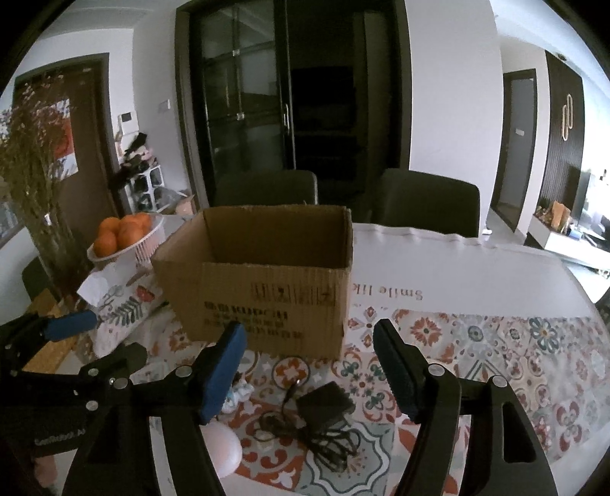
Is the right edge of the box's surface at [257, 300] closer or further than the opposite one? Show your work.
Normal (right, down, forward): (-0.16, 0.54, -0.83)
Result: Closer
